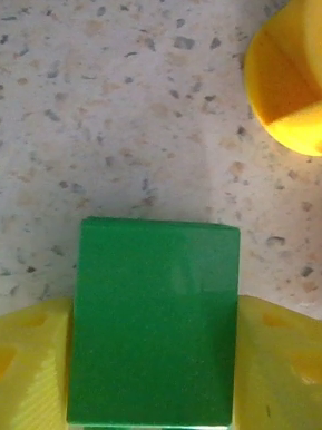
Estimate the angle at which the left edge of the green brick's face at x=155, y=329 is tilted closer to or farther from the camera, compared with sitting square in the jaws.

closer by 5°

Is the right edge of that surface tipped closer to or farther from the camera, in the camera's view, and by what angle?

farther by 5°

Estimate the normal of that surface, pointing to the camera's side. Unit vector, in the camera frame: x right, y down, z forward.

x=0.11, y=0.00, z=-0.99

